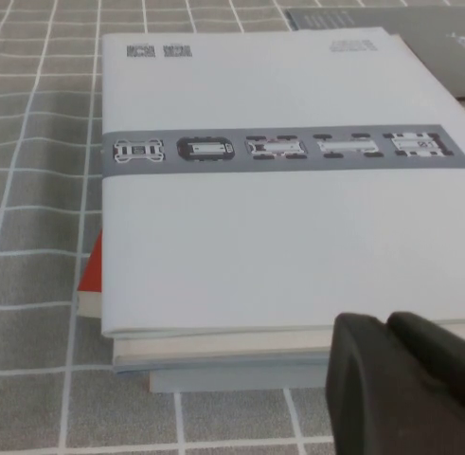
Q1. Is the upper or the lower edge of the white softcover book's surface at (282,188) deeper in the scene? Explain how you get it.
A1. Normal (right, down, forward): x=0.10, y=-0.76, z=-0.64
Result: the upper edge

